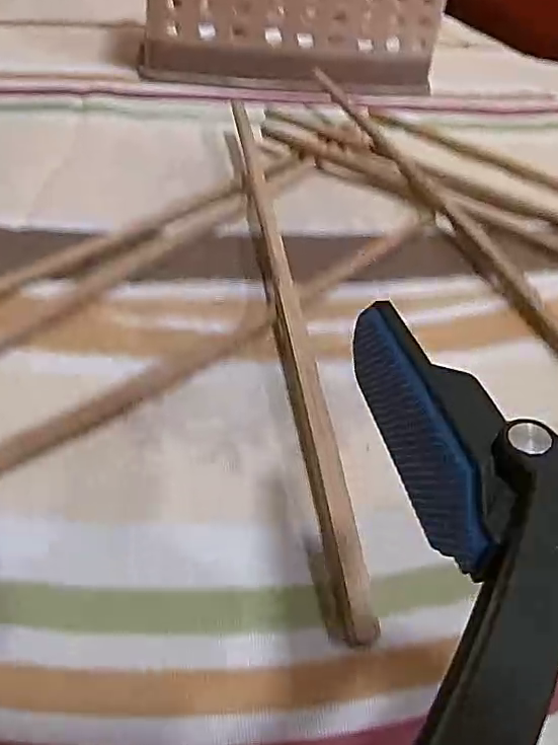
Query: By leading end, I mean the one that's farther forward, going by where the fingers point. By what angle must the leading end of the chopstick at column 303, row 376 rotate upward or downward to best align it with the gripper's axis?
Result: turn it down by 18°
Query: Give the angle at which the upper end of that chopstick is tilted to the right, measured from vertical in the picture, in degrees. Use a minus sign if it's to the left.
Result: -13
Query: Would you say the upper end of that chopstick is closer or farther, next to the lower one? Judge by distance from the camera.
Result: farther
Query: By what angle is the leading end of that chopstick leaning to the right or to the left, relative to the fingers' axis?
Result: left by 2°
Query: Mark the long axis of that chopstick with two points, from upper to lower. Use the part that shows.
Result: column 234, row 102 and column 358, row 647
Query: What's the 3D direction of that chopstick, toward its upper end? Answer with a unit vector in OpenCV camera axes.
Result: (-0.17, -0.80, 0.58)
